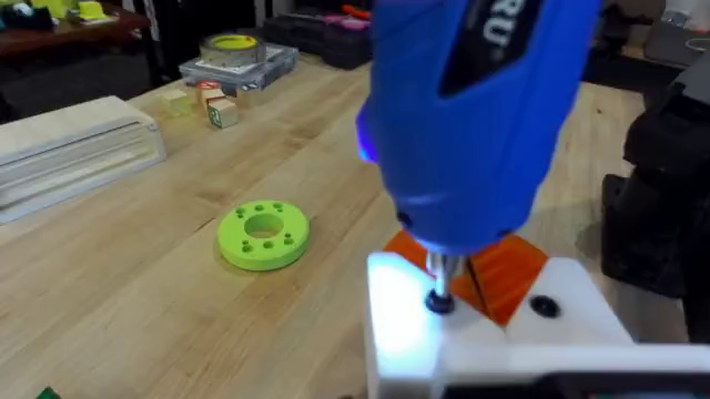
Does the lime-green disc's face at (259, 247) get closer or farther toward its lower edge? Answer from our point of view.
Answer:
closer
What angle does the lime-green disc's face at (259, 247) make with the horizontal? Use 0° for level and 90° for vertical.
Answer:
1 deg
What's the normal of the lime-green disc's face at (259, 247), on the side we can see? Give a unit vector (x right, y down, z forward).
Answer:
x=0.07, y=-0.79, z=-0.61
